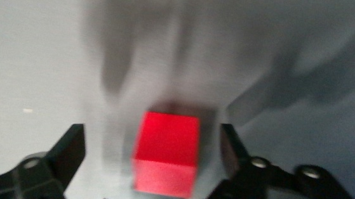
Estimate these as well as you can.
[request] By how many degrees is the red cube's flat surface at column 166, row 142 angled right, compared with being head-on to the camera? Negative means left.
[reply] 0
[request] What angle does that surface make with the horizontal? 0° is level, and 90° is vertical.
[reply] 88 degrees
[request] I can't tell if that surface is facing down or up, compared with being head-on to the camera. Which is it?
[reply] Up
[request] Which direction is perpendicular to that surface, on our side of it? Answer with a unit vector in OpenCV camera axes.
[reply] x=0.03, y=-0.70, z=-0.71
